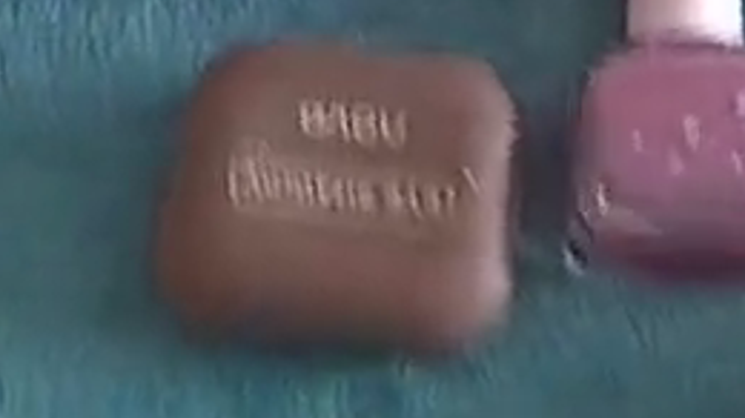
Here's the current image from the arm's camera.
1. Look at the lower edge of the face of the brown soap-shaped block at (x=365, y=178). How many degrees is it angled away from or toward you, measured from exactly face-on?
toward me by 28°
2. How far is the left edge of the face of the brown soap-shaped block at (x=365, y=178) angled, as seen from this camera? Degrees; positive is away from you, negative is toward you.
2
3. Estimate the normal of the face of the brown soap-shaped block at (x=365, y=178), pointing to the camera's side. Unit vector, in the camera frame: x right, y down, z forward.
x=-0.03, y=-0.45, z=-0.89
